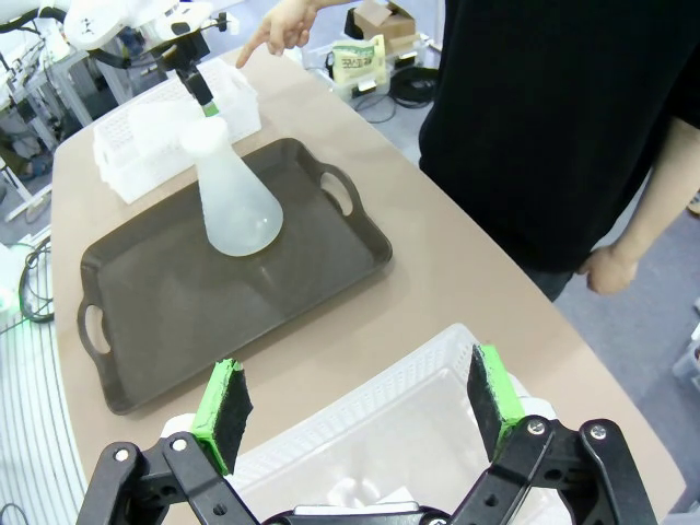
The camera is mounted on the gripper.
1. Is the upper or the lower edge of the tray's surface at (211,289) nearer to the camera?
lower
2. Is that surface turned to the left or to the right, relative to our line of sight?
left
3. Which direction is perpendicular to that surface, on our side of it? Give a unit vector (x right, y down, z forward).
x=-0.10, y=-0.53, z=-0.84
